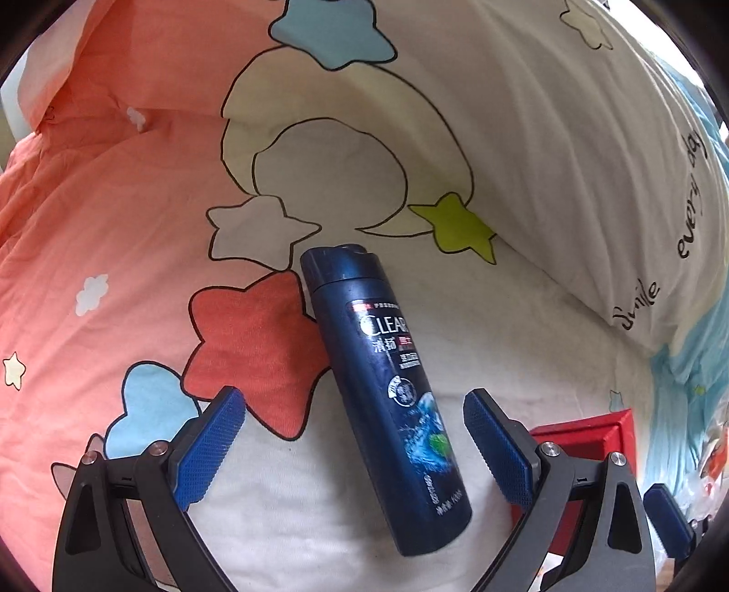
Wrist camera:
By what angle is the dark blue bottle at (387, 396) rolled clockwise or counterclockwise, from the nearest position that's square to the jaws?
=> counterclockwise by 23 degrees
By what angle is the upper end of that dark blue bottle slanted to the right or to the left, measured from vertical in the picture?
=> to the left by 20 degrees
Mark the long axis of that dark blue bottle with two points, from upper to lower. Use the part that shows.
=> (330, 241) and (442, 548)
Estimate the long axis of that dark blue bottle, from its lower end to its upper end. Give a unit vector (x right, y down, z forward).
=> (-0.34, -0.87, 0.36)
